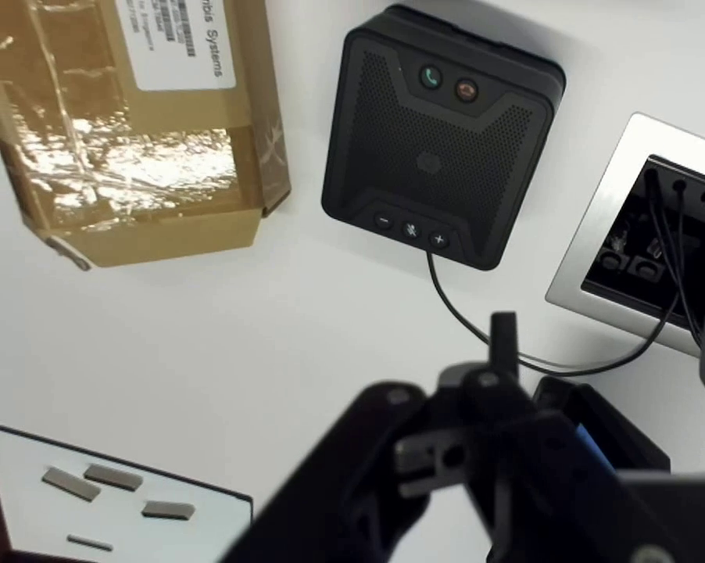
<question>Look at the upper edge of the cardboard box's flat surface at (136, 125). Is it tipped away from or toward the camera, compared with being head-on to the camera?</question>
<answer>toward the camera</answer>
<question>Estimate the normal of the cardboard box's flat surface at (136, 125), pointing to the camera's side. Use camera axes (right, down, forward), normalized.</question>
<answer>(0.23, 0.53, -0.82)</answer>
